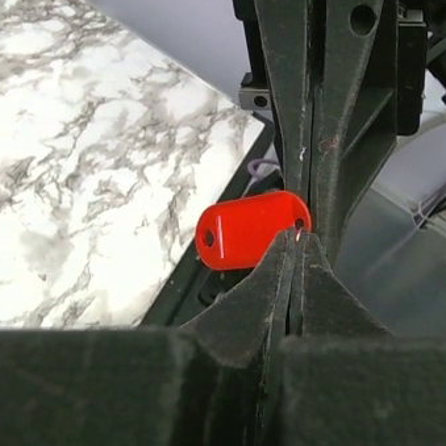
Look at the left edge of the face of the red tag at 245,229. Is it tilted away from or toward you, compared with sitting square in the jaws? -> away
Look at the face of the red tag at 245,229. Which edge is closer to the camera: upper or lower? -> upper
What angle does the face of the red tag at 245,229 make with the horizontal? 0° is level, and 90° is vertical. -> 68°
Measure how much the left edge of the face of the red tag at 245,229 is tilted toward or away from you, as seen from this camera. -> 27° away
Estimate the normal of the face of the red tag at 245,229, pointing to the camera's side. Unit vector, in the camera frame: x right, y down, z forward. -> (-0.48, 0.18, -0.86)
